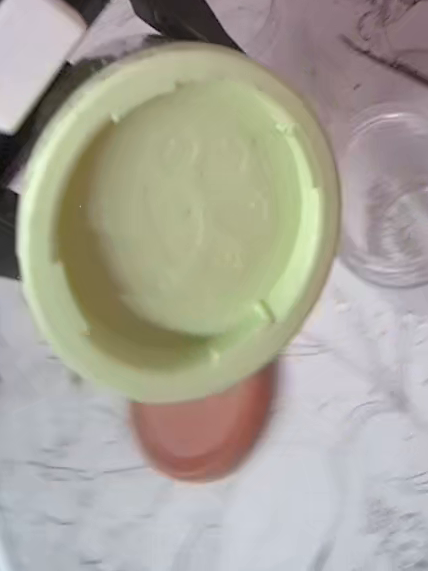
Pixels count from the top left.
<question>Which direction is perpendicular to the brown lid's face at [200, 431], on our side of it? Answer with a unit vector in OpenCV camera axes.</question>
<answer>[-0.36, -0.14, -0.92]</answer>
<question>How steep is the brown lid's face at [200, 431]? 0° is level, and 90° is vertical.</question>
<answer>3°</answer>
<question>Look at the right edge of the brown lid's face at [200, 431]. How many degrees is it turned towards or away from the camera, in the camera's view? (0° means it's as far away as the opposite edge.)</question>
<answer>towards by 22°</answer>
